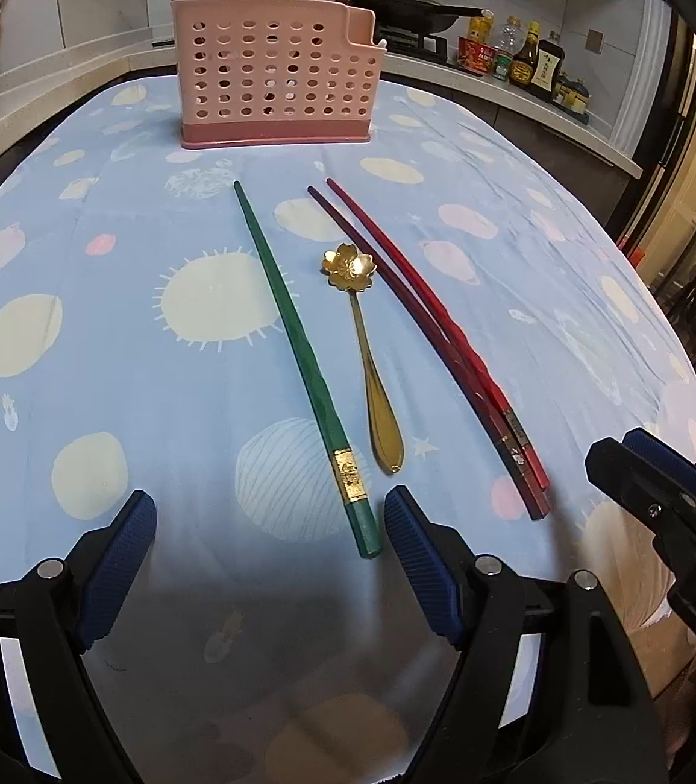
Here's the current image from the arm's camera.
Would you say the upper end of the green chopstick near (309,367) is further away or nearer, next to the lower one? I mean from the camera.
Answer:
Further away
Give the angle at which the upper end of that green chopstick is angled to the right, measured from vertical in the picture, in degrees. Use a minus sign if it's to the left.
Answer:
-20
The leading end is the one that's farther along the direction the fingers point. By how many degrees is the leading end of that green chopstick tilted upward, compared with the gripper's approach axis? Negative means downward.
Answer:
44
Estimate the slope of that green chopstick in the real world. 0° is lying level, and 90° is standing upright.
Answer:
1°
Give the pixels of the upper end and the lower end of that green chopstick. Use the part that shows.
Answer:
(235,181) and (373,557)
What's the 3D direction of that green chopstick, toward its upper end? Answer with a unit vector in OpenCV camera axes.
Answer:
x=-0.34, y=-0.83, z=0.43
